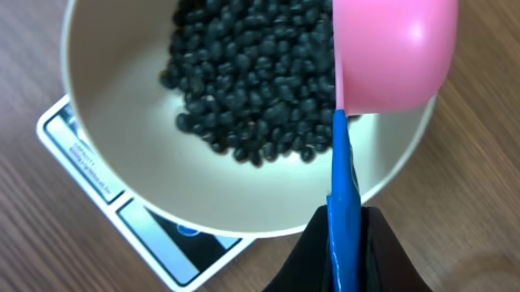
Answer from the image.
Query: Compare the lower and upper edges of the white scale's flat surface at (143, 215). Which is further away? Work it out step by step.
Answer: Normal (right, down, forward): x=-0.23, y=0.17, z=-0.96
Result: Lower.
